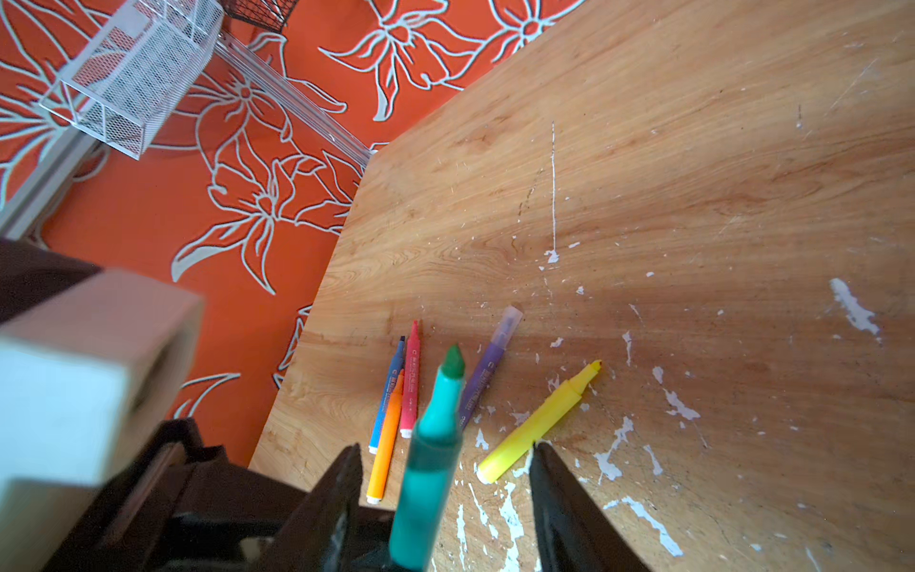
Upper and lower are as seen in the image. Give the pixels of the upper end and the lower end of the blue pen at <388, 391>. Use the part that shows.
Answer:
<404, 336> and <369, 453>
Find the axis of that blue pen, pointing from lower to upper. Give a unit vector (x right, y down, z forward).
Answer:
(0.24, -0.89, 0.39)
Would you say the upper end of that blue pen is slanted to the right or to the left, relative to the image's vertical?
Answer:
to the right
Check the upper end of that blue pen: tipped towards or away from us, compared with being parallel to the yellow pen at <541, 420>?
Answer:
away from us
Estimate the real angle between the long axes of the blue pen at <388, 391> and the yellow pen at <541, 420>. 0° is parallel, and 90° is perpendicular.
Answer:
43°
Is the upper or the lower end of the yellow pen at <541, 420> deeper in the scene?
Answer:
the lower end
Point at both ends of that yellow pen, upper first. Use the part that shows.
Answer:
<600, 361> and <480, 482>
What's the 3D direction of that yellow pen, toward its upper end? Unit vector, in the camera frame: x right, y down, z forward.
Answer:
(0.65, -0.74, -0.20)
